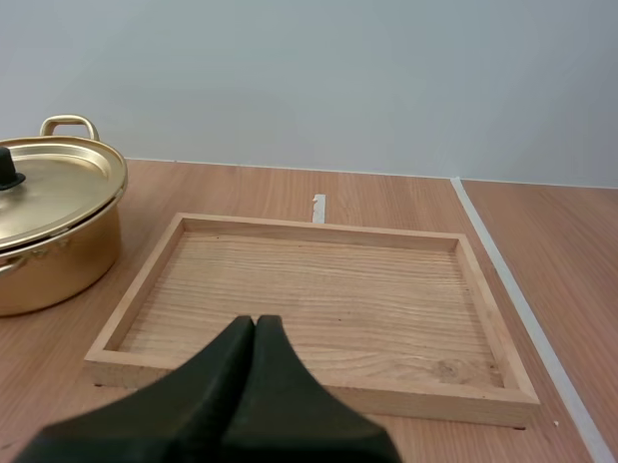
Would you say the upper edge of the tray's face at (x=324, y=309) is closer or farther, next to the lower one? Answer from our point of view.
farther
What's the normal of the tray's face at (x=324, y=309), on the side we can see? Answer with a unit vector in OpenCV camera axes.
x=0.04, y=-0.81, z=-0.59
